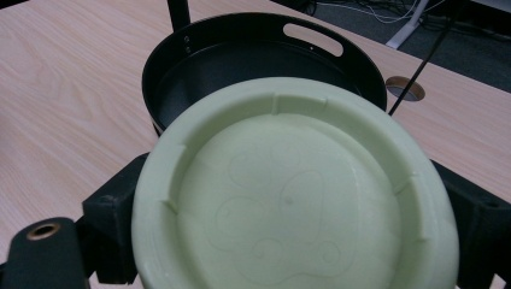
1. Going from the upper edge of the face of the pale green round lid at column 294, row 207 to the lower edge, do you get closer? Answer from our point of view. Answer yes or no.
Yes
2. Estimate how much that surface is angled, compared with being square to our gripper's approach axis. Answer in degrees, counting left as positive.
0
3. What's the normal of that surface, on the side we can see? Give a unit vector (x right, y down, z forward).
[0.01, -0.41, -0.91]
